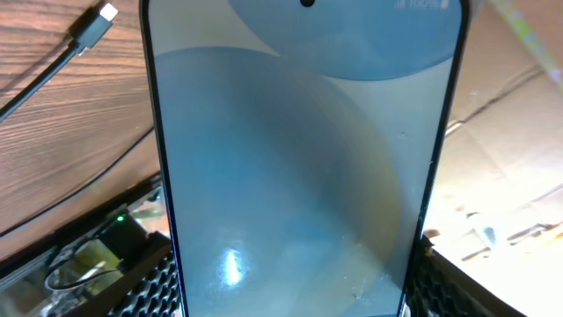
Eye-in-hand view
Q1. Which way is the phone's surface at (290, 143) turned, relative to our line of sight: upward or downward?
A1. down

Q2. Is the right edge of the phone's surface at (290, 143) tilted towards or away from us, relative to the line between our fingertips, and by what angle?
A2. 1 degree towards

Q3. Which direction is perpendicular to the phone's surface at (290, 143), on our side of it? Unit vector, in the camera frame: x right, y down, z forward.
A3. x=-0.01, y=0.29, z=-0.96

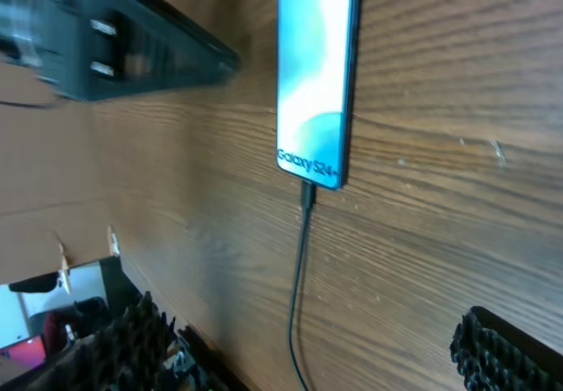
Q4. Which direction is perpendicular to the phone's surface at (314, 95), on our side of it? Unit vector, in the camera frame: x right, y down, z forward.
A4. x=-0.79, y=0.20, z=-0.58

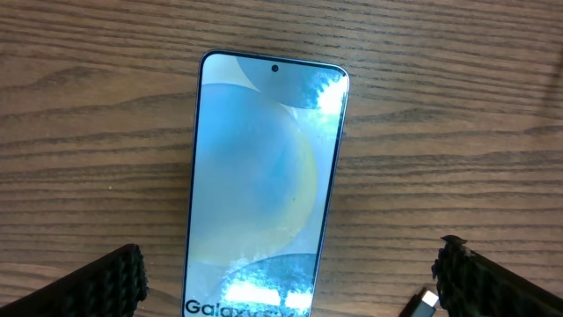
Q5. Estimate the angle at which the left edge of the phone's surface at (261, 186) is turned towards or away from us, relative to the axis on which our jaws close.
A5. 0 degrees

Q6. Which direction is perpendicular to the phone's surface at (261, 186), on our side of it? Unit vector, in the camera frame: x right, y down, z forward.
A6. x=-0.01, y=0.19, z=-0.98

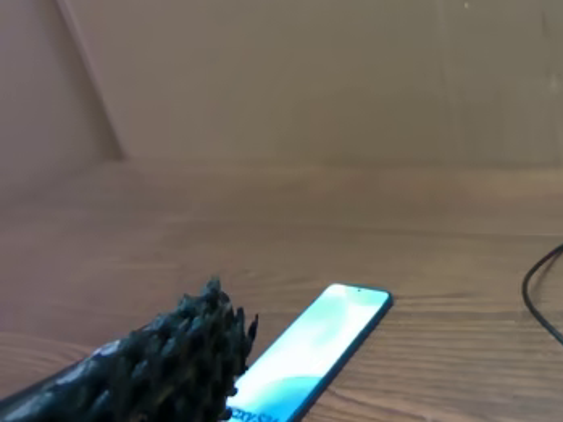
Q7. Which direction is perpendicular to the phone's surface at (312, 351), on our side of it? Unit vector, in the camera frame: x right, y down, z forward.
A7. x=-0.33, y=-0.85, z=-0.42

